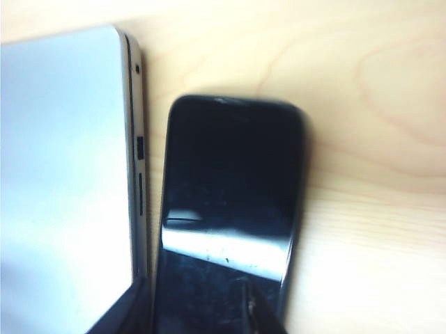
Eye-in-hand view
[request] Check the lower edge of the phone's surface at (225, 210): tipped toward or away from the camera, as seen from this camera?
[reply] away
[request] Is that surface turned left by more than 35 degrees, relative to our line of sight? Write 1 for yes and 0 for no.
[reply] 0
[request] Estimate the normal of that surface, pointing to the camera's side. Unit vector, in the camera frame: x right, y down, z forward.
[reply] [-0.43, 0.09, -0.90]
